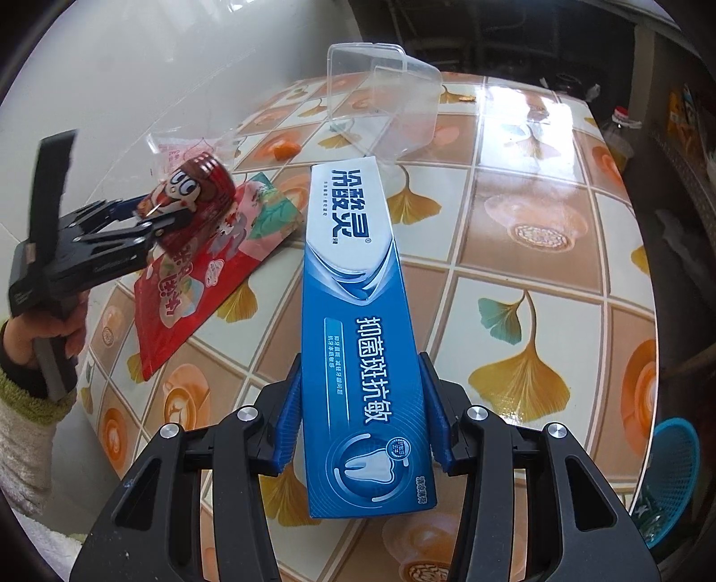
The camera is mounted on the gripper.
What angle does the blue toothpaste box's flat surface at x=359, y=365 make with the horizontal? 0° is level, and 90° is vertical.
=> 12 degrees
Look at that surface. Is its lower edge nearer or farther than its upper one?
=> Nearer
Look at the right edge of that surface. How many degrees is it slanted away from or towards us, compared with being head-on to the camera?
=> 6 degrees towards
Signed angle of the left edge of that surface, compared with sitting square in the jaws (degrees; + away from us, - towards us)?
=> 4
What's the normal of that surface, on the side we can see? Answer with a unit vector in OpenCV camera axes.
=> (-0.09, -0.53, -0.84)
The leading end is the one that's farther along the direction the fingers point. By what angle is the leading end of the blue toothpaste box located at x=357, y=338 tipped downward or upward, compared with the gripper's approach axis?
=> 43 degrees up
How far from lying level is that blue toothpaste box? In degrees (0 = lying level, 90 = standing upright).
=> 1 degree
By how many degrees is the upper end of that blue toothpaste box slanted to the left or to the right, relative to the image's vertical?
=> 5 degrees left
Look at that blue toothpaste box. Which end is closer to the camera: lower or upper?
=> Lower
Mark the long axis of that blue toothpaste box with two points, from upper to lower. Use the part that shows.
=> x=345, y=158 and x=374, y=516
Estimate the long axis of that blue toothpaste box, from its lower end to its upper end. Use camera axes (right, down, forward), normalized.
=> (-0.07, -0.84, 0.54)
